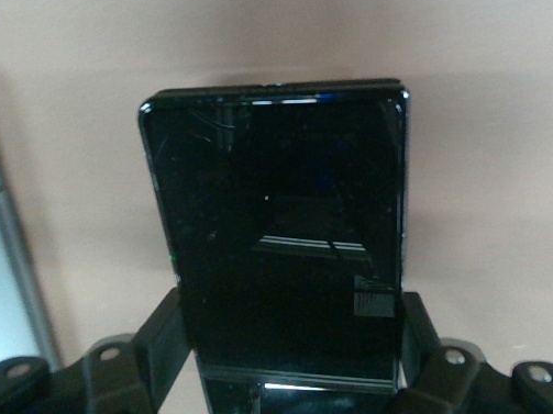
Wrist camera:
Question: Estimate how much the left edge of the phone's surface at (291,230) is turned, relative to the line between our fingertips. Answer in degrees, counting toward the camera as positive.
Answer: -3

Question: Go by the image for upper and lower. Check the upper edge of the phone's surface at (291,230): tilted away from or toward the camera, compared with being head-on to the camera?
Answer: toward

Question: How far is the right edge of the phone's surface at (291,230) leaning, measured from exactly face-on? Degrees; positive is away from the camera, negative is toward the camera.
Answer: -8

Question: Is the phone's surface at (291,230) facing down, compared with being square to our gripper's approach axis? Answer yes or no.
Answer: yes

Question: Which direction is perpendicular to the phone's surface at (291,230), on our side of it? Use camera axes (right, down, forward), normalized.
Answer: (-0.14, 0.50, -0.86)

